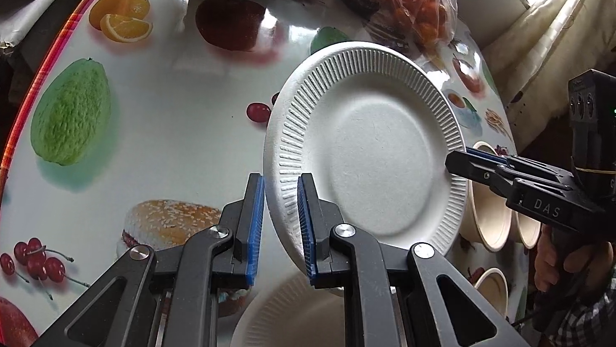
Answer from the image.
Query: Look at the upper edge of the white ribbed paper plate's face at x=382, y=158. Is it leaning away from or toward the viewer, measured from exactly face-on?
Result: away
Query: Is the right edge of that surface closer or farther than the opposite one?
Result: farther
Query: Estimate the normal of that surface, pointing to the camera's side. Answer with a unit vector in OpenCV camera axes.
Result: x=0.41, y=-0.08, z=-0.91
